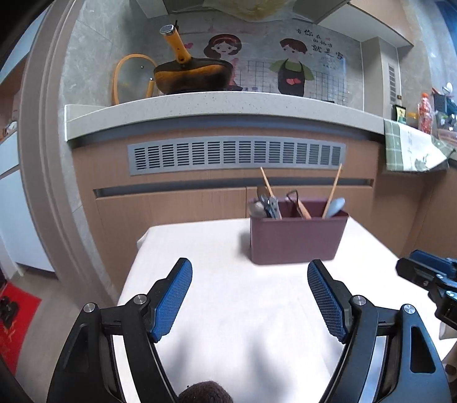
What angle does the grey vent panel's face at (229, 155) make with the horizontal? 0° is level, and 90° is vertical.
88 degrees
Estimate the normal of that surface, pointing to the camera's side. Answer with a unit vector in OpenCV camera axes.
[0.07, 0.36, -0.93]
